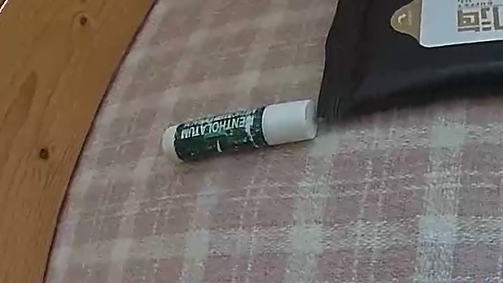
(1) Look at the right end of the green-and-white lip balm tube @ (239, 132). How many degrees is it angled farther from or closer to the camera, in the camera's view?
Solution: closer by 29 degrees
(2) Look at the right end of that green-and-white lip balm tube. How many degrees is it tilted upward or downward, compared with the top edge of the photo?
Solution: up by 11 degrees
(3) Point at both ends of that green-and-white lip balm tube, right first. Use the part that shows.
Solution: (317, 118) and (162, 149)
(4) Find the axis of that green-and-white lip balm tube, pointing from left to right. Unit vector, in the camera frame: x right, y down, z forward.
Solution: x=0.89, y=-0.12, z=-0.45
